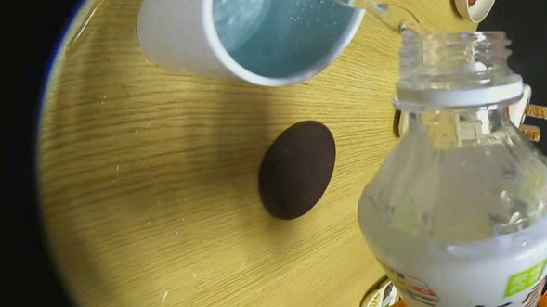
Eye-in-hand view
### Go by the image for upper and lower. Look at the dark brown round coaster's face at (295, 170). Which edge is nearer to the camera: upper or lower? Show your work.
Normal (right, down, forward): x=0.59, y=0.30, z=-0.75
Result: the upper edge

